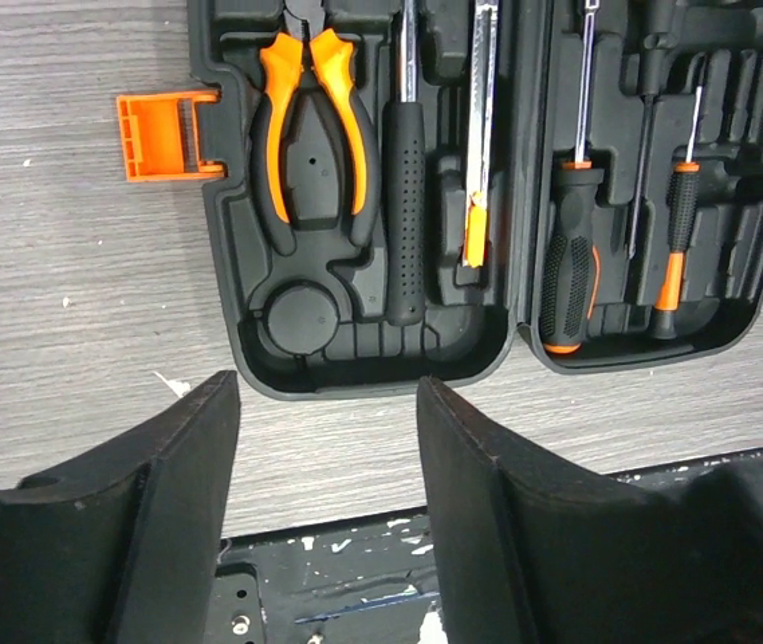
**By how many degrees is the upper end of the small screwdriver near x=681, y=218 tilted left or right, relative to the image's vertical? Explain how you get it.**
Ends: upper x=699, y=85; lower x=664, y=340
Result: right by 8°

